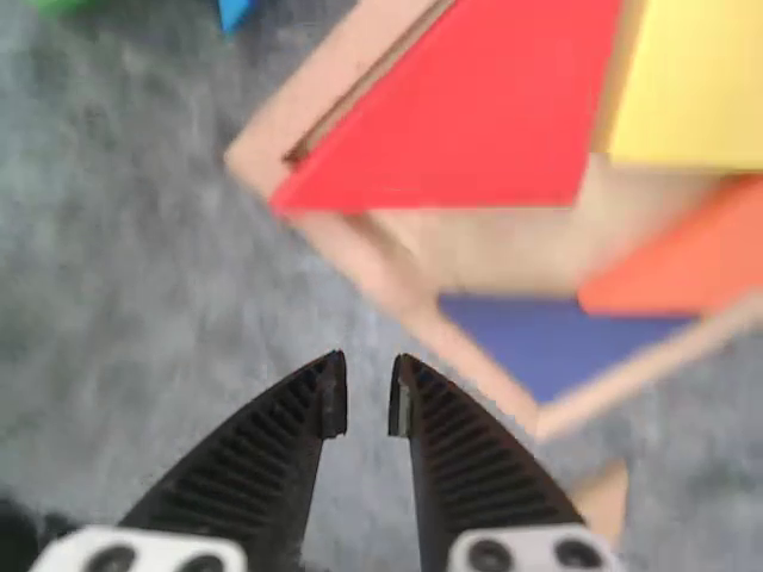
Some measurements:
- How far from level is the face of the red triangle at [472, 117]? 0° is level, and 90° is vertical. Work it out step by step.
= Normal (right, down, forward): x=0.00, y=0.54, z=-0.84
Up: x=-0.02, y=0.54, z=-0.84
Result: 1°
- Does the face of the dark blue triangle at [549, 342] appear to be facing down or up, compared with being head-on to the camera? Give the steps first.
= Normal (right, down, forward): x=-0.02, y=0.53, z=-0.84
Result: Down
